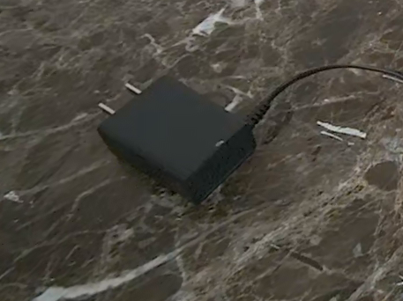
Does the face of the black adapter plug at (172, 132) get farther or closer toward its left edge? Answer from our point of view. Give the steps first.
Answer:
Normal (right, down, forward): (-0.24, -0.48, -0.84)
Result: Farther
